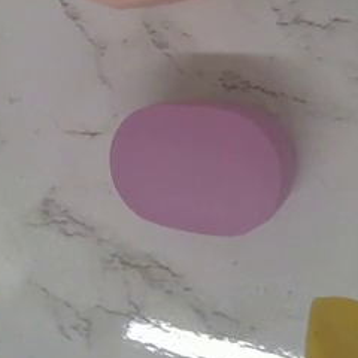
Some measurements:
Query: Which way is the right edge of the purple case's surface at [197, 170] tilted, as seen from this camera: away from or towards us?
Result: Towards
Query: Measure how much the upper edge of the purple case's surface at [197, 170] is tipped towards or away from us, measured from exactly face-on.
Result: 15° towards
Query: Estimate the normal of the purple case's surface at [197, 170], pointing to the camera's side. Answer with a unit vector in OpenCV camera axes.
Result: [-0.44, 0.25, -0.86]
